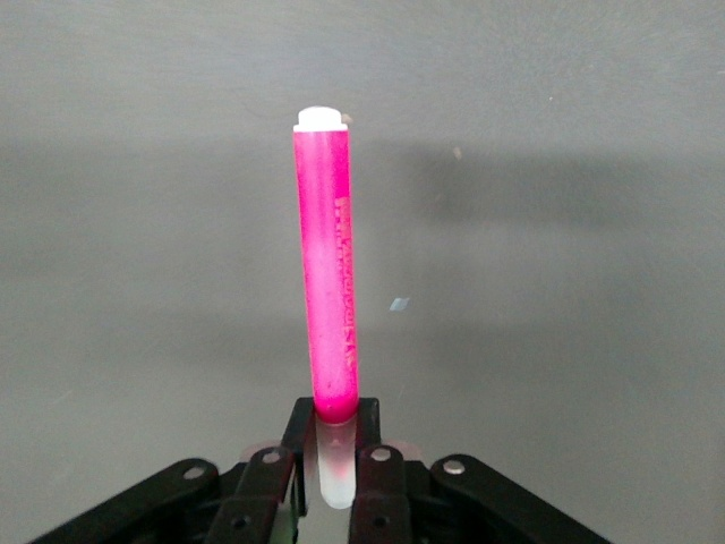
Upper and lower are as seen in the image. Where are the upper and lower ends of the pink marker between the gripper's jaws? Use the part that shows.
x=318, y=107 and x=337, y=423
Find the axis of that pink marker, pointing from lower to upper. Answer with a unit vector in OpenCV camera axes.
[-0.04, -0.97, -0.24]
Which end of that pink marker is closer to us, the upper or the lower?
Upper.
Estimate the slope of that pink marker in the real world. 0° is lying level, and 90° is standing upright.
9°.
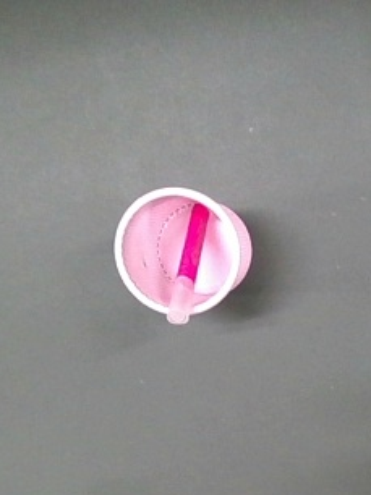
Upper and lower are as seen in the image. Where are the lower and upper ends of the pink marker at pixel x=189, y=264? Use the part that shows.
x=175, y=324 and x=203, y=203
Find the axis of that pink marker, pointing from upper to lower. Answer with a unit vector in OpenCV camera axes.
[-0.17, 0.66, -0.73]
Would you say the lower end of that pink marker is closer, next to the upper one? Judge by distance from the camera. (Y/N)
Y
